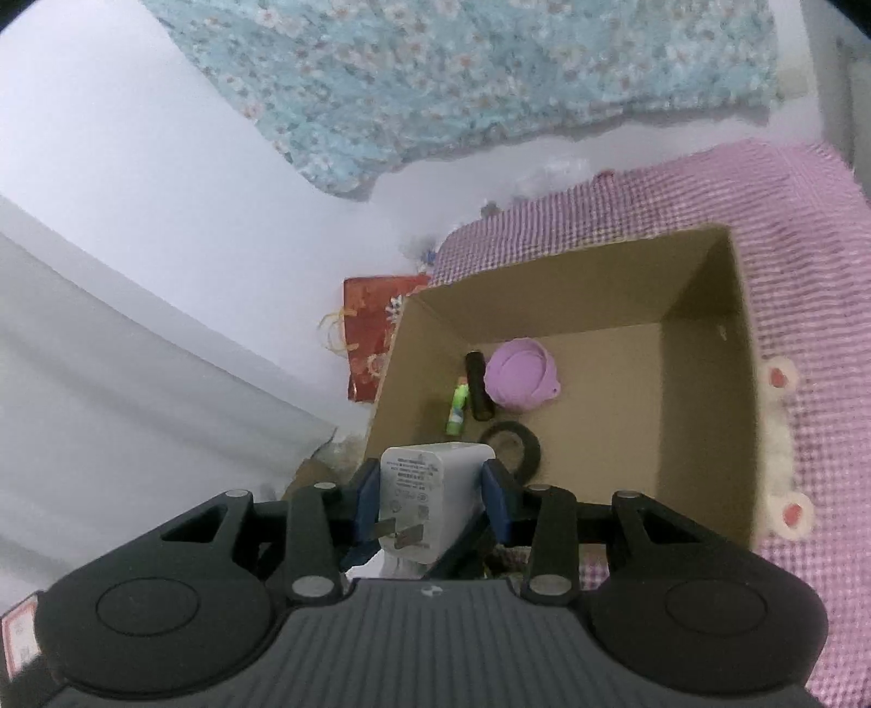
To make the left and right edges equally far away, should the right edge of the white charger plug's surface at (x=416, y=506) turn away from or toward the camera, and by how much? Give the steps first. Normal (right, down, forward): x=-0.34, y=-0.21, z=-0.92
Result: Turn it 23 degrees away from the camera
